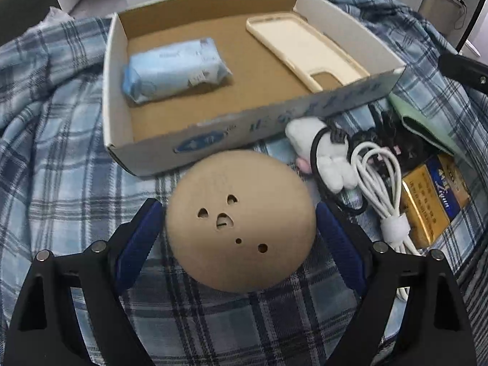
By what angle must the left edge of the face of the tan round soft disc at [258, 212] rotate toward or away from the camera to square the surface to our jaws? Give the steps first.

Normal (right, down, forward): [0.01, -0.31, -0.95]
Line between the fingertips: [1.00, 0.00, 0.03]
Result: turn it toward the camera by 1 degree

